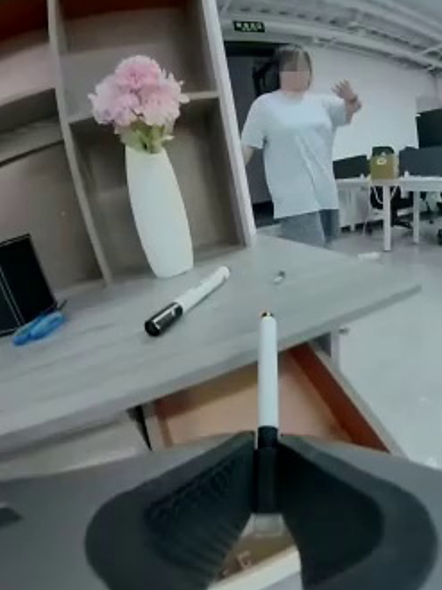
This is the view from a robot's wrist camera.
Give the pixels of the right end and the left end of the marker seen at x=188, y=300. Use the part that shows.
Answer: x=229, y=271 and x=147, y=331
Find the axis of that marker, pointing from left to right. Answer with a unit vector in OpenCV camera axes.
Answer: [0.46, -0.40, 0.79]
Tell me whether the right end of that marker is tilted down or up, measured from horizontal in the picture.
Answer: Up
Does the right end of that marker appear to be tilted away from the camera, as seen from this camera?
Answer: Yes
